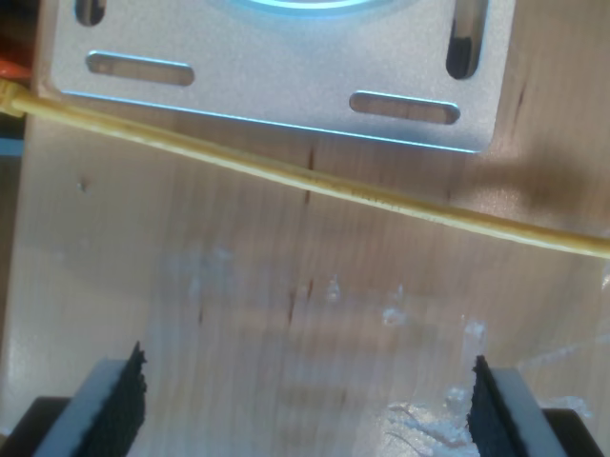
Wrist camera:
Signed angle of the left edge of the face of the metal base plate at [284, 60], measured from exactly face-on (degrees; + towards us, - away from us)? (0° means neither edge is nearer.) -3
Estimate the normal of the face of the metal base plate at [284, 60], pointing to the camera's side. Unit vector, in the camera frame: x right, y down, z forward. (-0.02, 0.14, -0.99)
